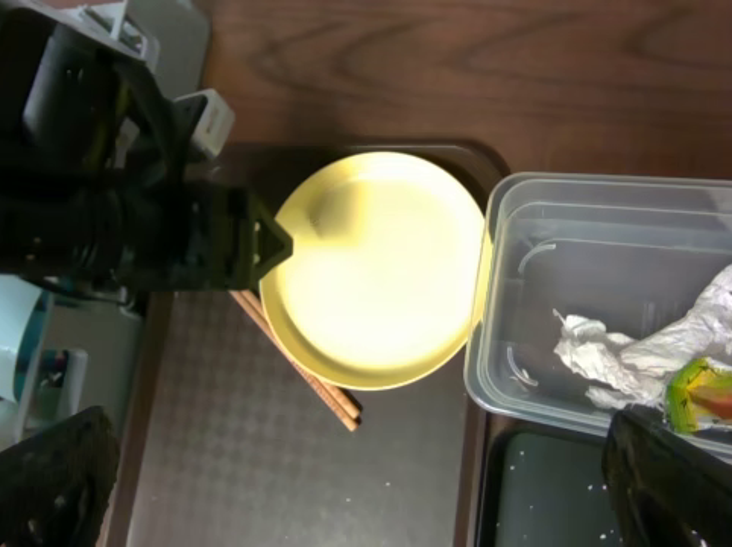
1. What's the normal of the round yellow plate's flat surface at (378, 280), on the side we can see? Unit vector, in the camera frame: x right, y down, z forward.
[-0.29, -0.19, -0.94]
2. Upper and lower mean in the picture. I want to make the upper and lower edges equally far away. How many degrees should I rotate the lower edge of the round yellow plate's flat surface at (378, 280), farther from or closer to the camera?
turn it farther from the camera by 11°
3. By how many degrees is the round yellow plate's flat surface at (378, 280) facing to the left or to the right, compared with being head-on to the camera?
to the left by 16°
